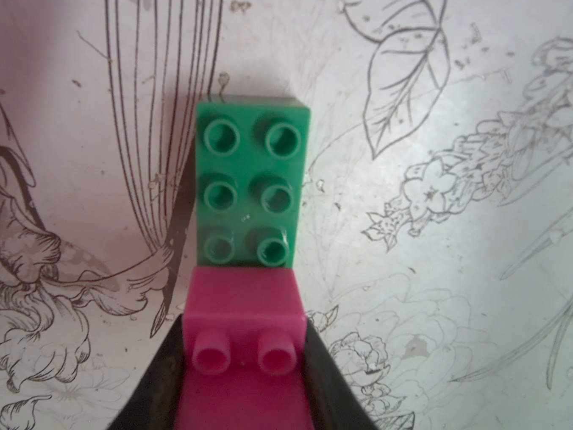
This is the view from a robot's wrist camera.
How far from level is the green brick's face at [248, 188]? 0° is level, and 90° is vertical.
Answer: 4 degrees
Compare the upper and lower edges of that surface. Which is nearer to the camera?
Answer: Upper
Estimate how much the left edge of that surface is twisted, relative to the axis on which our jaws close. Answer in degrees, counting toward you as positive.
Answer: -1
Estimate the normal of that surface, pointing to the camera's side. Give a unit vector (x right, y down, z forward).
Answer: x=0.11, y=0.41, z=-0.90
